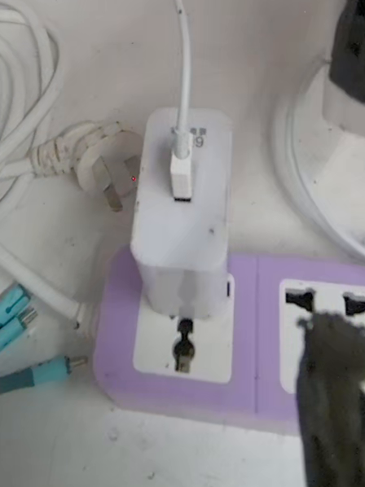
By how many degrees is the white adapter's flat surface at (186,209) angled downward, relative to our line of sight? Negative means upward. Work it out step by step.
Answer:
Normal (right, down, forward): x=-0.03, y=-0.34, z=-0.94
Result: -23
